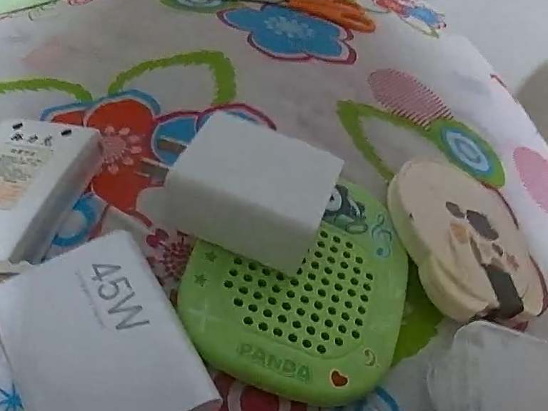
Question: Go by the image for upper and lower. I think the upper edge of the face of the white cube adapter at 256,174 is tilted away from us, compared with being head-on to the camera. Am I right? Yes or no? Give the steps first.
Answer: Normal (right, down, forward): [0.21, -0.62, -0.76]
Result: yes

